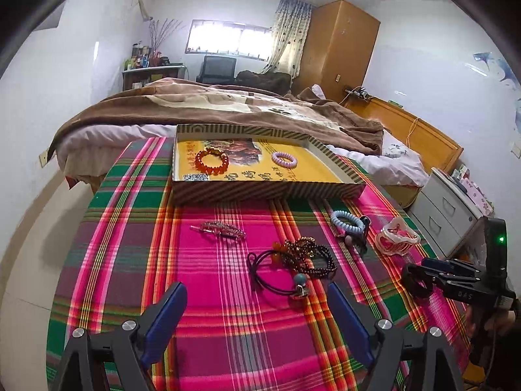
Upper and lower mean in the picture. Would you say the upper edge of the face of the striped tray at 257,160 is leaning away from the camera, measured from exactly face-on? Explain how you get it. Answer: Normal (right, down, forward): x=0.21, y=-0.79, z=-0.57
Result: yes
